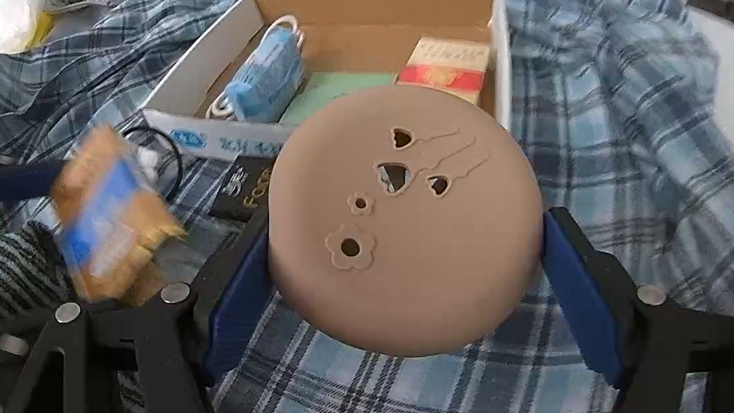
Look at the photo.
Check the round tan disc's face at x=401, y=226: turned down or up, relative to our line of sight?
Up

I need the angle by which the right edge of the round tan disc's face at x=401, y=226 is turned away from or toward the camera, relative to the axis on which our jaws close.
2° away

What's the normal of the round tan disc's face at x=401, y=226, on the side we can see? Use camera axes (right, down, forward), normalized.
(-0.05, -0.34, -0.94)

